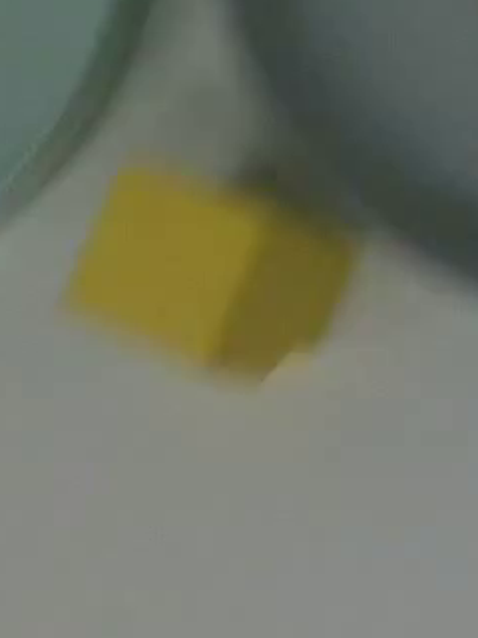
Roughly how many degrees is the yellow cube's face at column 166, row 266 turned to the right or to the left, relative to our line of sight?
Left by 34°
